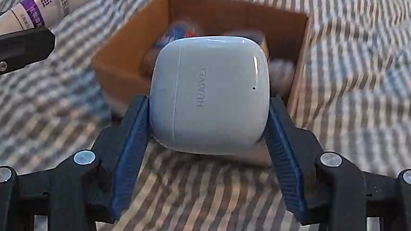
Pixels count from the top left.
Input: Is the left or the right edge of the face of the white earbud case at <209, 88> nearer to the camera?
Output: The right edge.
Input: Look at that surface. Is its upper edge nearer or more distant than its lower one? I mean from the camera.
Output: More distant.
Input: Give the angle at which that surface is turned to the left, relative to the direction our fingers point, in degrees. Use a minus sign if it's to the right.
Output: 12
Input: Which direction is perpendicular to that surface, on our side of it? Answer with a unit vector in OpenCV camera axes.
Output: (-0.16, -0.16, -0.97)
